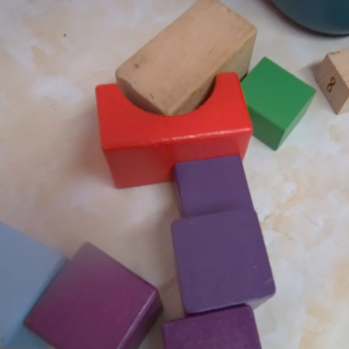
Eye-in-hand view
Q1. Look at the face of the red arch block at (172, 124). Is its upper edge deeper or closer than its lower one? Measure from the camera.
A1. Deeper

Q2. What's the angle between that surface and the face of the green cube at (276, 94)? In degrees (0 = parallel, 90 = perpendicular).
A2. 3°

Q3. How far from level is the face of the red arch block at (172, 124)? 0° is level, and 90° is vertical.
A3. 1°

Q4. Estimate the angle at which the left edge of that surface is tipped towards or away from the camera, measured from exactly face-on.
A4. Away by 2°

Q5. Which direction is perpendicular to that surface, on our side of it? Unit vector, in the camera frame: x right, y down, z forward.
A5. x=-0.03, y=-0.53, z=-0.85

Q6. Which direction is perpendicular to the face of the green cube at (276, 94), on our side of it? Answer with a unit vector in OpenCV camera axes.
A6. x=-0.06, y=-0.50, z=-0.86

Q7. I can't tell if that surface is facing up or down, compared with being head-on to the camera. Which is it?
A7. Up

